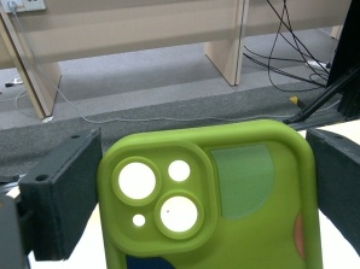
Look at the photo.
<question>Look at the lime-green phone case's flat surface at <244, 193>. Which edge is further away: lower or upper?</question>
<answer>Lower.</answer>
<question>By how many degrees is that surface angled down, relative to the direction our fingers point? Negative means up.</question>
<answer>-14</answer>
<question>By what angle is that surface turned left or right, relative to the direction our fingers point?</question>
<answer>2° right.</answer>
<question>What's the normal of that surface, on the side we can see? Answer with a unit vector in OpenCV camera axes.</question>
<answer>x=0.03, y=0.10, z=-0.99</answer>
